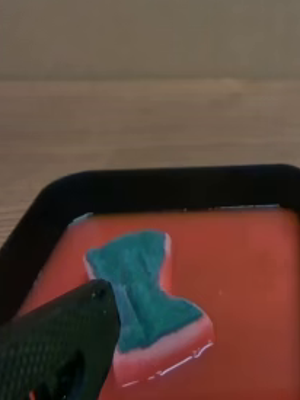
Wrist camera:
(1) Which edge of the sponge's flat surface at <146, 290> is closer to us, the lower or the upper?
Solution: Lower.
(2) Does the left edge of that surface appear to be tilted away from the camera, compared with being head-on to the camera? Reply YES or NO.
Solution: YES
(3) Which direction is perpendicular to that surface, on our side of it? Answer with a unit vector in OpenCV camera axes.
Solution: (-0.16, -0.77, -0.62)
